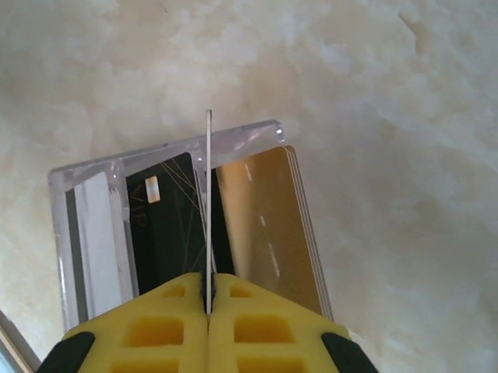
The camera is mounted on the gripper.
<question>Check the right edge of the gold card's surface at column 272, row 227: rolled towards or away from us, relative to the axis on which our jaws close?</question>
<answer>Towards us.</answer>
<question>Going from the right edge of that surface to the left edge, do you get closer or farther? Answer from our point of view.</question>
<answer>Farther.</answer>
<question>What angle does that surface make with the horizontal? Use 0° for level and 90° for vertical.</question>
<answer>40 deg.</answer>
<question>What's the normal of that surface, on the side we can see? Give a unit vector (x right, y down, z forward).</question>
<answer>(-0.56, 0.01, -0.83)</answer>
